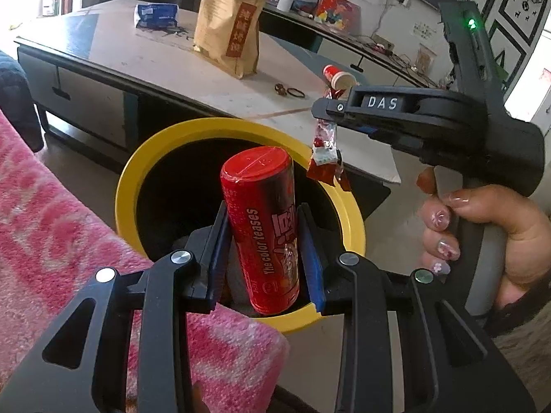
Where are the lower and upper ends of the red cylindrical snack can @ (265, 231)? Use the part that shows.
(277, 314) and (254, 147)
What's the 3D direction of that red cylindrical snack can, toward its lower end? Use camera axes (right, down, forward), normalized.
[0.10, 0.89, 0.45]
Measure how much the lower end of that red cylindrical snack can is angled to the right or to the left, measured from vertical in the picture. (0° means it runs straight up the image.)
8° to the right
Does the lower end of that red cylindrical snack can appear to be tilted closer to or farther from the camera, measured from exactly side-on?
farther from the camera
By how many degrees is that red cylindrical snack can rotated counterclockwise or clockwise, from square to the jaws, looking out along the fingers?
7° counterclockwise
